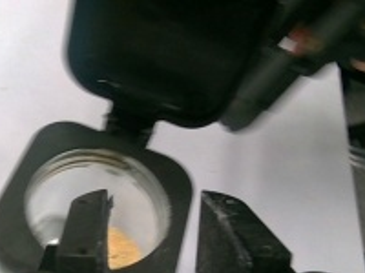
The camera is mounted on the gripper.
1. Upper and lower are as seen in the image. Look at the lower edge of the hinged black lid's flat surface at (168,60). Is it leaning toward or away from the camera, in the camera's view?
Away.
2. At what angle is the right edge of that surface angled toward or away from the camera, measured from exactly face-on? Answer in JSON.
{"direction": "toward", "degrees": 11}
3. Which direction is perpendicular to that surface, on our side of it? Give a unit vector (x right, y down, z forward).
(-0.16, 0.55, -0.82)
